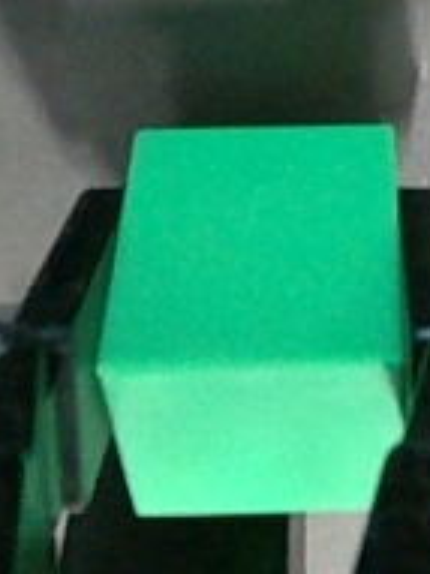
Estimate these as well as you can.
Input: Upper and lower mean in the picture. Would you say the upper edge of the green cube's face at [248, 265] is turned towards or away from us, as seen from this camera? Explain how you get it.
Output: Normal (right, down, forward): [-0.07, -0.56, -0.82]
Result: away from us
